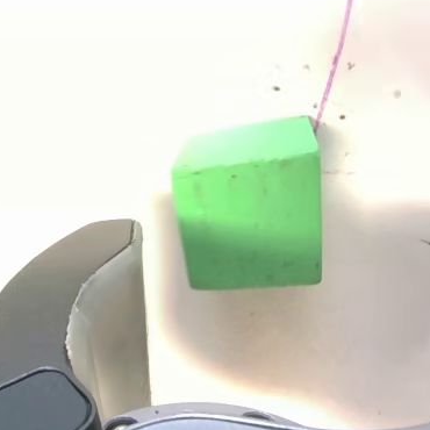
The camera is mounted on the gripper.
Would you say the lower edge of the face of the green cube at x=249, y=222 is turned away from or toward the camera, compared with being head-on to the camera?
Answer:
Away
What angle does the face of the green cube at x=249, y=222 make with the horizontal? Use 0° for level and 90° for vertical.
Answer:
3°
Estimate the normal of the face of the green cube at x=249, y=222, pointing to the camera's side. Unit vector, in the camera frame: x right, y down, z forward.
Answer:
x=-0.06, y=0.37, z=-0.93
